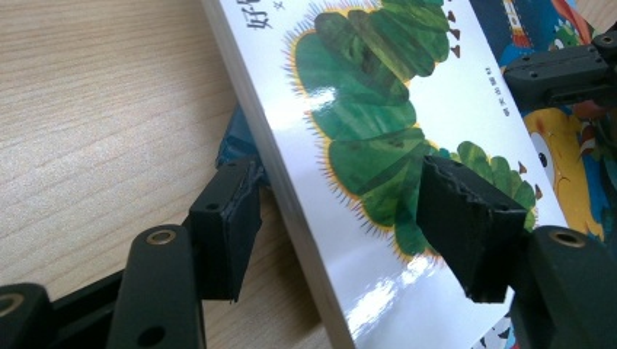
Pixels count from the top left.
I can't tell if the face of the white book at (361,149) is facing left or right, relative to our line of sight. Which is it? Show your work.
Normal (right, down, forward): x=0.43, y=-0.21, z=-0.88
Result: Right
